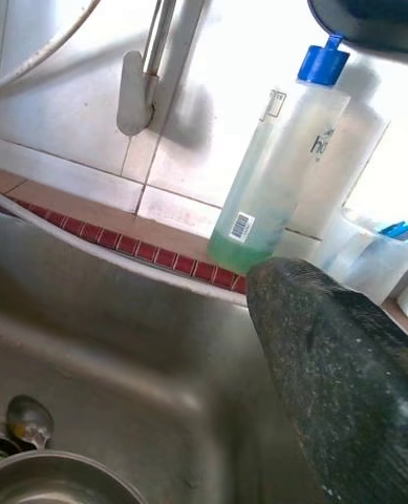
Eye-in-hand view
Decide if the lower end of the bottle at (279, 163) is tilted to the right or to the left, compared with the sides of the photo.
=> left
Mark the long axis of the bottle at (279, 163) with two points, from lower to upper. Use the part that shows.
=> (229, 270) and (340, 35)
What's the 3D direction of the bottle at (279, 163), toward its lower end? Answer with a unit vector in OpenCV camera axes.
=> x=-0.36, y=0.87, z=0.34
